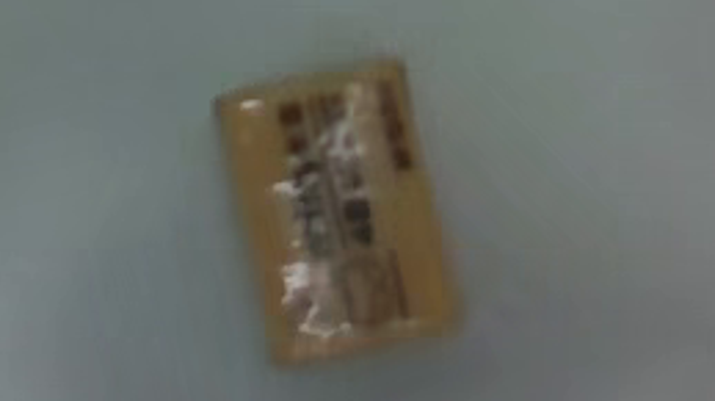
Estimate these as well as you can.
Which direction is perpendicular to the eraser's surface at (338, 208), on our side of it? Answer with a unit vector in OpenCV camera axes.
[0.05, 0.01, -1.00]
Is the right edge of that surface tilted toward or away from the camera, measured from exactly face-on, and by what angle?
away by 2°
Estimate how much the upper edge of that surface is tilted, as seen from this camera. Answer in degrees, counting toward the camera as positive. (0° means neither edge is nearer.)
1
